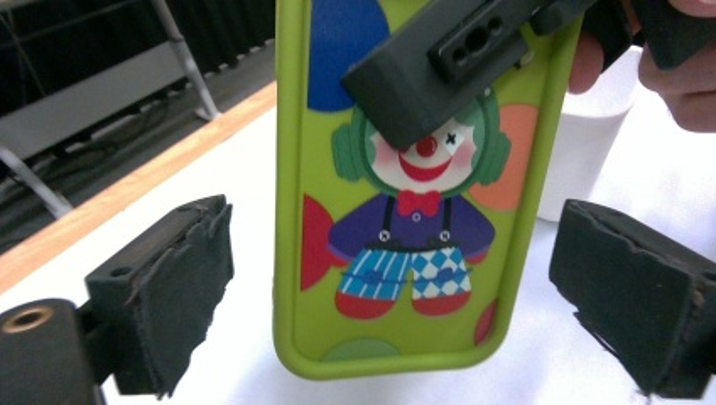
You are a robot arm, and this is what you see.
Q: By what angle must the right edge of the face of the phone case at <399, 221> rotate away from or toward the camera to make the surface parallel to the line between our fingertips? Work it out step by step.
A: Normal (right, down, forward): (0.19, 0.30, -0.94)
Line between the fingertips: (1.00, 0.00, 0.00)
Result: turn it toward the camera by 11 degrees
